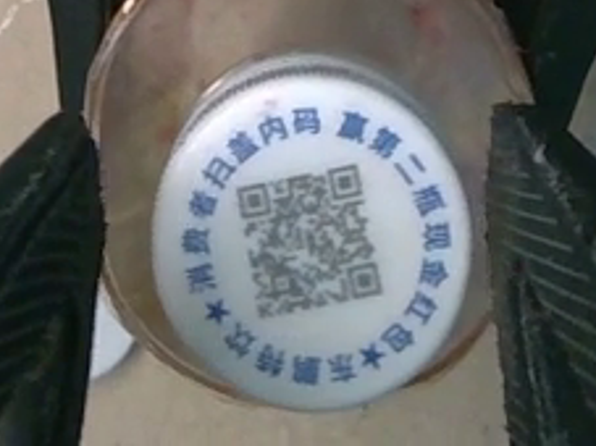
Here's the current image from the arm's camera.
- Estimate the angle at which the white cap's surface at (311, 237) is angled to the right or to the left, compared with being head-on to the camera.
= 0°
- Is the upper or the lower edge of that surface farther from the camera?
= lower
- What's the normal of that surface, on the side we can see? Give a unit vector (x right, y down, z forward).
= x=-0.02, y=0.33, z=-0.94
